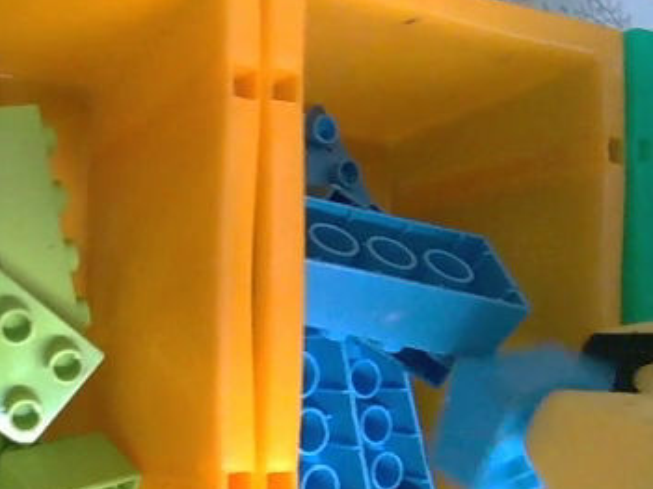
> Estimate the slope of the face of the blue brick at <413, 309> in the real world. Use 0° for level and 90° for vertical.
37 degrees
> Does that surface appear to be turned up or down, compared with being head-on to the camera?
down
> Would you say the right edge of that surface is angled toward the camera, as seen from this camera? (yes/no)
no
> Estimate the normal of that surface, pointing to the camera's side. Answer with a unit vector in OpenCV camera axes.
[0.36, 0.43, -0.83]
